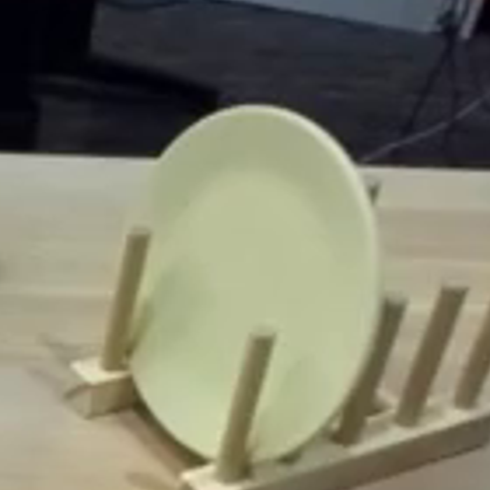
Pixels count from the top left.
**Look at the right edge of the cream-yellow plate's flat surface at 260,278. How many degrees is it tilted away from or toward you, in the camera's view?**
48 degrees toward me

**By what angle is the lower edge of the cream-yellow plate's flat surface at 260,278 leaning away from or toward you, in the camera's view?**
1 degree toward me

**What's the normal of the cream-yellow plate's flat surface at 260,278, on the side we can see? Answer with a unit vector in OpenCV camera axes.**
x=-0.76, y=-0.03, z=-0.66

